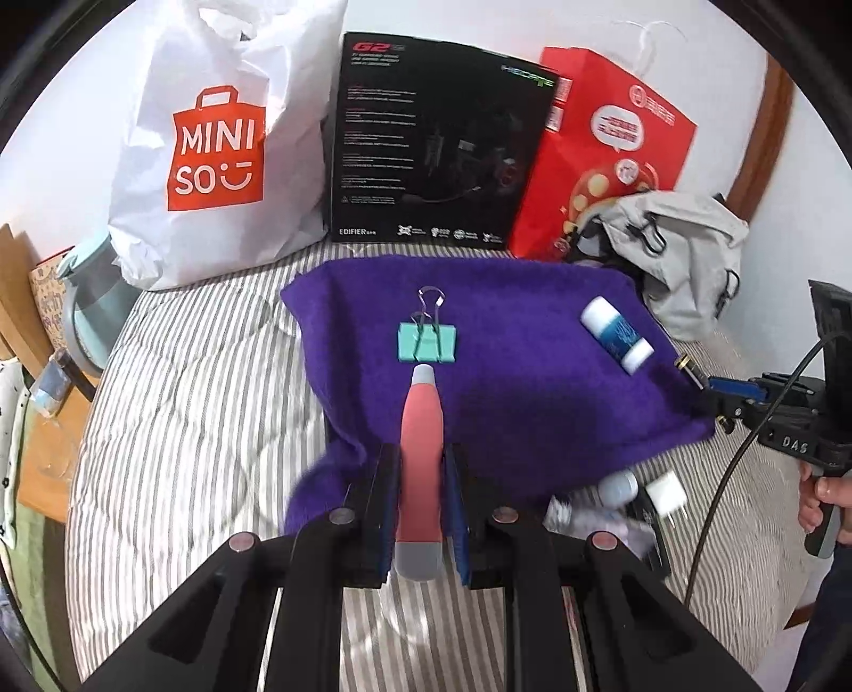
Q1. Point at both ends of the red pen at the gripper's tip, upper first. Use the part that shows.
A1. (422, 364) and (418, 581)

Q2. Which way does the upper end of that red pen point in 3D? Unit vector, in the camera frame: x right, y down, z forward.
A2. (0.01, -0.80, 0.60)

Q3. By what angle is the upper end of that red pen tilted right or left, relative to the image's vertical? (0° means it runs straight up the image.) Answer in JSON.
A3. {"direction": "right", "degrees": 1}

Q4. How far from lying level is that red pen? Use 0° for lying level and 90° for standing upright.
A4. 4 deg.

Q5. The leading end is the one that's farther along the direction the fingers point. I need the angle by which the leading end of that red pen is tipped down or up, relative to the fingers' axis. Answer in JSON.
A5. {"direction": "up", "degrees": 42}

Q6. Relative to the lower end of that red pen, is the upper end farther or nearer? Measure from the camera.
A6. Farther.

